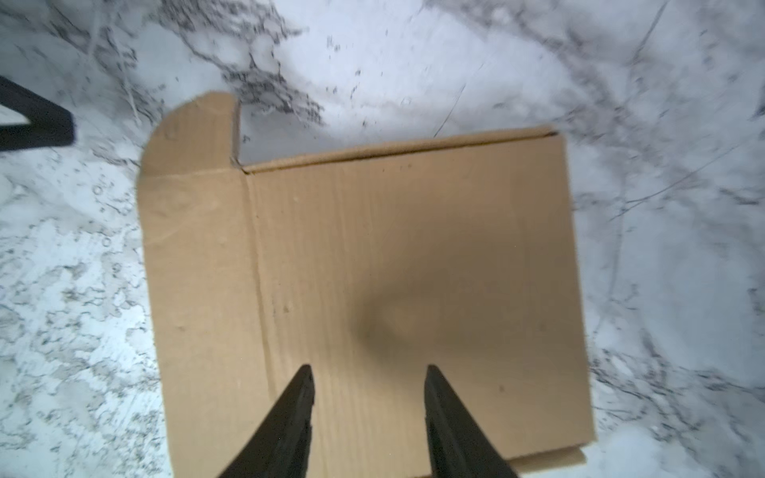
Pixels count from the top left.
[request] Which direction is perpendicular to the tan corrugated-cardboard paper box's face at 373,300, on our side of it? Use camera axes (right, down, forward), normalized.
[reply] (0.10, 0.03, -0.99)
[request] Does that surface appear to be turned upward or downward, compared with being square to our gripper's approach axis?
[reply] up
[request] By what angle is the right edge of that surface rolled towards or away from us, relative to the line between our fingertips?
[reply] away by 4 deg
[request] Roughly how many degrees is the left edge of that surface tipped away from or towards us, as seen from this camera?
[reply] towards by 4 deg
